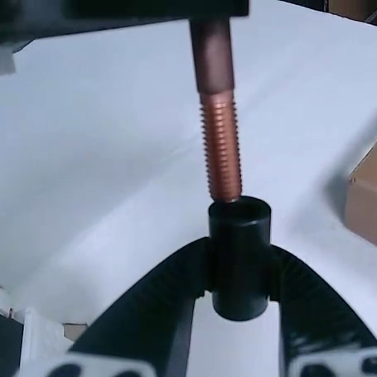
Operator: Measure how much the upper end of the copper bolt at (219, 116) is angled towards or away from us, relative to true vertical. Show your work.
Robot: Ends: upper (210, 20); lower (227, 201)
Axis, lower to upper (right, down, forward): (-0.13, -0.84, -0.52)
Up: (-0.25, -0.61, -0.75)
Result: 18° away from us.
